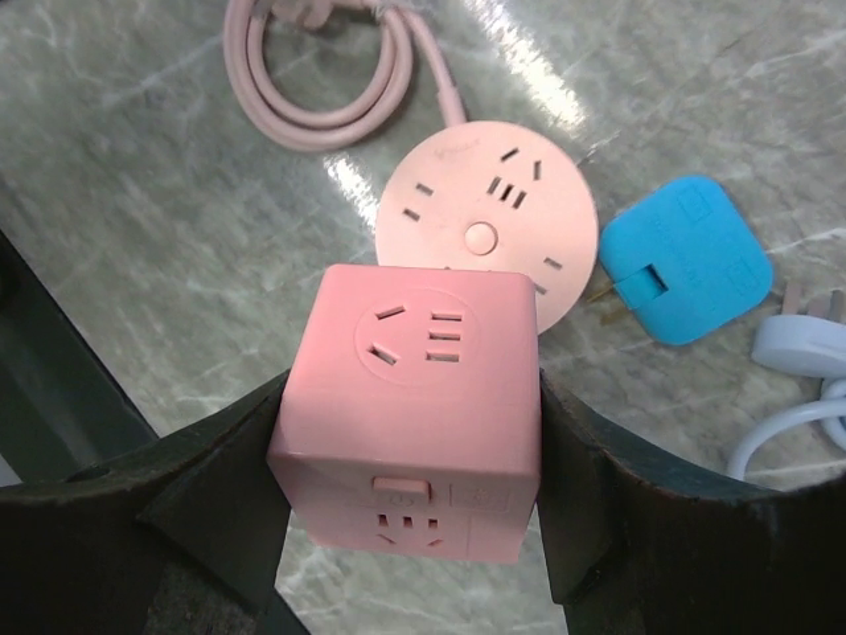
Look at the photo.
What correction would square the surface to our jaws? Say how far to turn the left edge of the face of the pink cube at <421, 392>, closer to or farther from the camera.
turn it 2° closer to the camera
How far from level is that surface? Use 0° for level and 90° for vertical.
52°
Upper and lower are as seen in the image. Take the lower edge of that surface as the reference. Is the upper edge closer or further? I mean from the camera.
further
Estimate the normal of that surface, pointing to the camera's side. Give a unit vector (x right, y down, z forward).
(-0.07, -0.64, -0.77)
